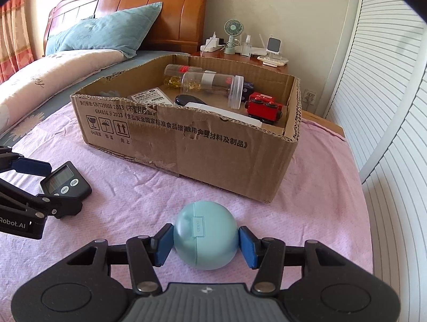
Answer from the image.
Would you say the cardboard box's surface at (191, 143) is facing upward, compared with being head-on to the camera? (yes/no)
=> no
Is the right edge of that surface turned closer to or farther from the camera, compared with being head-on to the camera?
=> closer
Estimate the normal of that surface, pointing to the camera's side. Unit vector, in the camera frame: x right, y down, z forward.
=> (-0.35, 0.59, -0.73)
